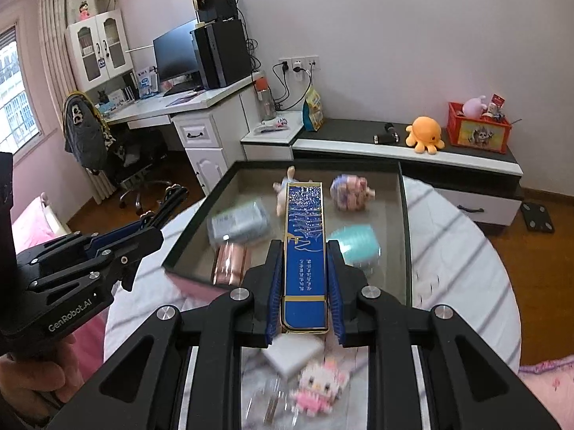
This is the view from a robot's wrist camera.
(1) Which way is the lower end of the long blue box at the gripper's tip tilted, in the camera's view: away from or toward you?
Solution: toward
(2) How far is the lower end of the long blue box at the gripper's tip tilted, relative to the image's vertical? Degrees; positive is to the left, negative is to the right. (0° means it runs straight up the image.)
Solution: 1
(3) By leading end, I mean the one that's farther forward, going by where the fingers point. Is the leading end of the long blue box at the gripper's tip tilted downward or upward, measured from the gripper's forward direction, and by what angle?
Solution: up by 39 deg
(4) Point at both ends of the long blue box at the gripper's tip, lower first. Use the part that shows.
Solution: (303,333) and (305,181)
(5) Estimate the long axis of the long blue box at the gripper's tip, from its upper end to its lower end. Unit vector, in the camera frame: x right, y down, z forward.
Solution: [-0.05, 0.87, -0.49]
